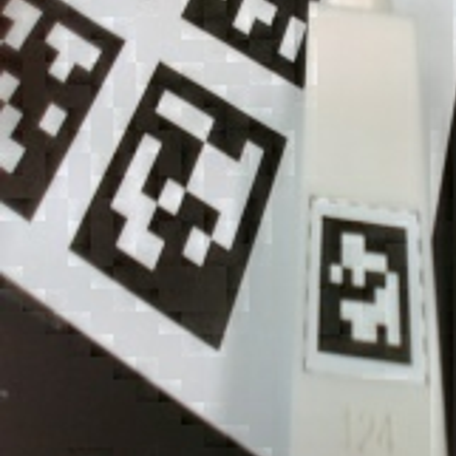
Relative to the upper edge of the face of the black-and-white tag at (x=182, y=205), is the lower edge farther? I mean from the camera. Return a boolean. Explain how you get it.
Normal (right, down, forward): x=-0.10, y=-0.58, z=-0.81
Result: False
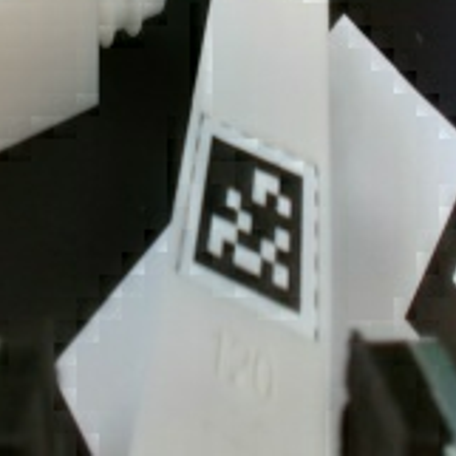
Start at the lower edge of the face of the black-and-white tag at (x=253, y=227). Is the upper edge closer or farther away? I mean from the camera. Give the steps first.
Normal (right, down, forward): x=0.20, y=-0.63, z=-0.75
Result: Farther away.
